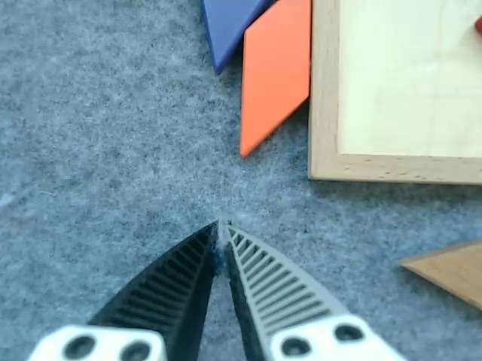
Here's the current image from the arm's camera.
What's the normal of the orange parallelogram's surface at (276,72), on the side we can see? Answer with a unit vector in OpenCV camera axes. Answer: x=-0.03, y=-0.06, z=-1.00
